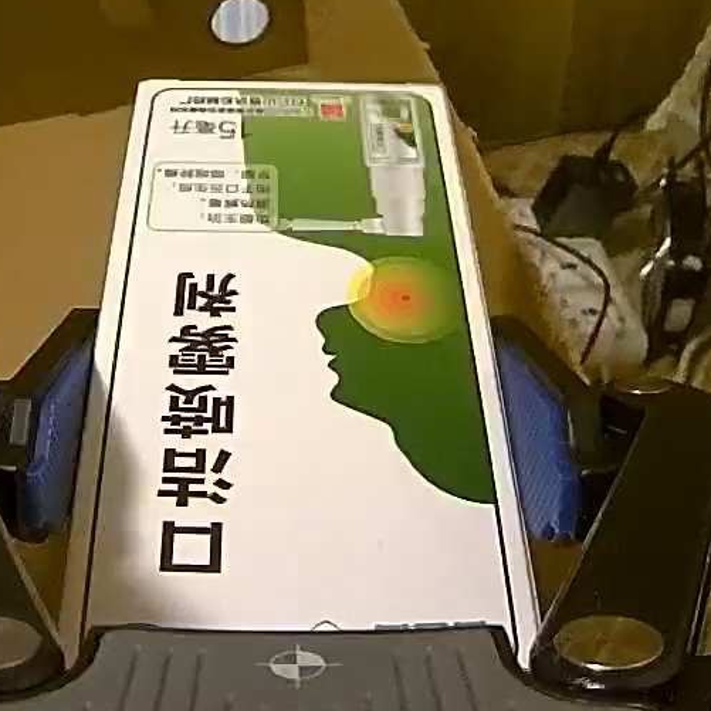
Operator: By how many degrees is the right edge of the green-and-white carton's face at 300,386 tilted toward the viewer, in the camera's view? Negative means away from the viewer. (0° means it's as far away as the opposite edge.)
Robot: -4
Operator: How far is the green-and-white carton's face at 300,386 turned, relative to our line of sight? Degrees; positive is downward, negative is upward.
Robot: -36
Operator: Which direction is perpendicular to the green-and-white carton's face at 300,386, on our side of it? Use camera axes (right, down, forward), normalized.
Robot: (0.09, -0.62, -0.78)
